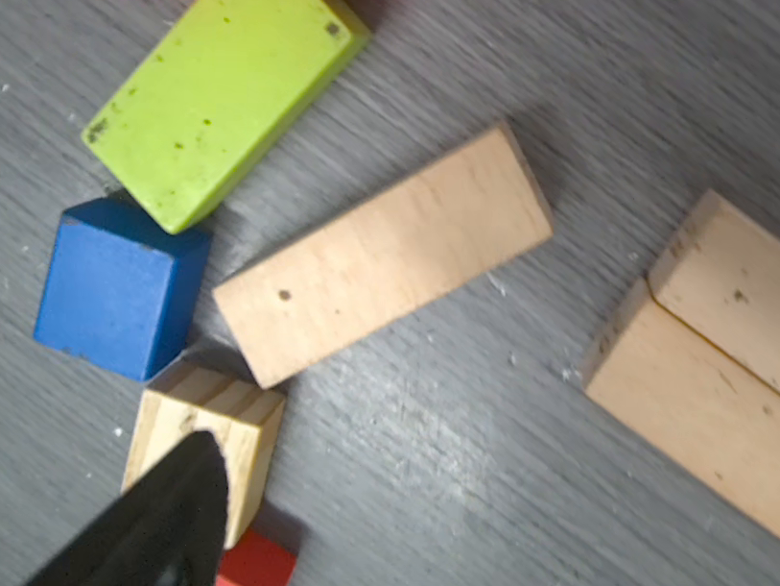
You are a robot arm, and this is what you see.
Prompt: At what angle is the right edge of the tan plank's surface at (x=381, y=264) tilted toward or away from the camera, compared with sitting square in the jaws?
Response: Toward by 5°.

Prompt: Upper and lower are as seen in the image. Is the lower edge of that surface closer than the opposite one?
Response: No.

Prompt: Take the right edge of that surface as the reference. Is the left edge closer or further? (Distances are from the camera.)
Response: Further.

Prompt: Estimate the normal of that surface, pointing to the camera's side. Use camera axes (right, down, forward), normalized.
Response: x=-0.27, y=0.37, z=-0.89

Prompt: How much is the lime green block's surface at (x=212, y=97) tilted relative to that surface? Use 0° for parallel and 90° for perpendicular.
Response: 1°.

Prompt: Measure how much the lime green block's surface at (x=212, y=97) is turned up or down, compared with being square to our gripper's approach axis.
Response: Up by 19°.

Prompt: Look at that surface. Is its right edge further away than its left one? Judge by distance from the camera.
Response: No.

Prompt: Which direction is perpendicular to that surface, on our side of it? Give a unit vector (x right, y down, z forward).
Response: x=-0.26, y=0.39, z=-0.88

